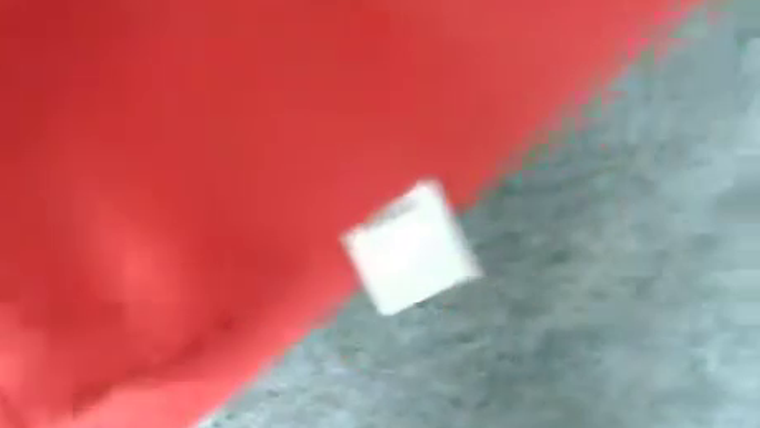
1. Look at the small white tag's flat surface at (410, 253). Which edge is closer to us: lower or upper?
the upper edge
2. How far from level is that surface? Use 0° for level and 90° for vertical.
3°
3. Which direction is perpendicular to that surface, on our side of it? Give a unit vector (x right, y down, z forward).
x=0.32, y=0.45, z=-0.83
